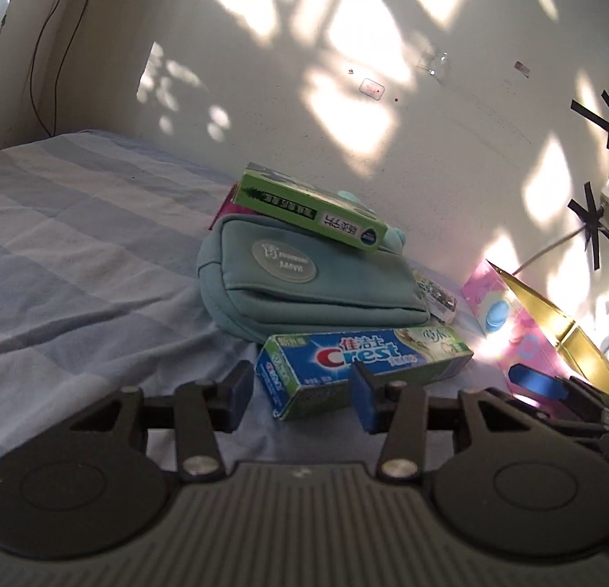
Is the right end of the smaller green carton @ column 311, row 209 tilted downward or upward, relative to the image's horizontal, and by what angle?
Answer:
downward by 21 deg
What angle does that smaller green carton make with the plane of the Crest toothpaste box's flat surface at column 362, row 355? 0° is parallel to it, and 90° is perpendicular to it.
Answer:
0 deg
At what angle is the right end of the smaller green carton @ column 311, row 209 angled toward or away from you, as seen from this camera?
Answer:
away from me by 11 deg
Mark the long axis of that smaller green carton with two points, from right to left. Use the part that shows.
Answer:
column 383, row 238 and column 239, row 183
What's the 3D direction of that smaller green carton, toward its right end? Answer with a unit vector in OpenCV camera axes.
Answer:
x=0.92, y=0.30, z=0.25
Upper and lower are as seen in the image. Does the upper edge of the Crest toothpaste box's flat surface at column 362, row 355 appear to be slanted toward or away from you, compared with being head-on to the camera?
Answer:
away from me
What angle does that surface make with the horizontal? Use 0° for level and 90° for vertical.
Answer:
1 deg
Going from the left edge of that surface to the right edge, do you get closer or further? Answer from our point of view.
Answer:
further
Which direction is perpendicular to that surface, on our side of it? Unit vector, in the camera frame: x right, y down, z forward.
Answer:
x=0.40, y=-0.77, z=-0.49
